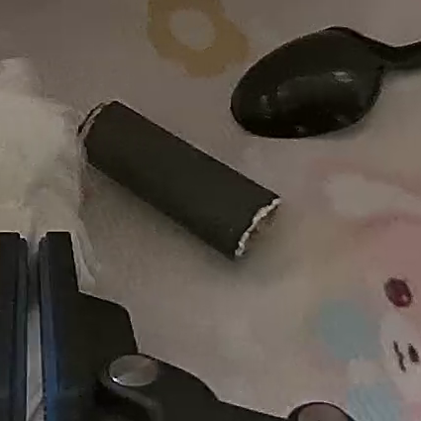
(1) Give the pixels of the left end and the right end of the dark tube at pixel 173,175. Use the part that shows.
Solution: 86,114 and 259,236
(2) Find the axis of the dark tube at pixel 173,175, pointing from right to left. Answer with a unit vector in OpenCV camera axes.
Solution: x=-0.75, y=-0.54, z=0.39
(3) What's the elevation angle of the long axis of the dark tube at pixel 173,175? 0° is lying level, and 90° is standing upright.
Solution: 0°
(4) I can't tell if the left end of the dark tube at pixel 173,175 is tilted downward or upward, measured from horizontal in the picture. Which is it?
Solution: Up
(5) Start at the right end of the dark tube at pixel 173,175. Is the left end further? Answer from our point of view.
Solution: Yes
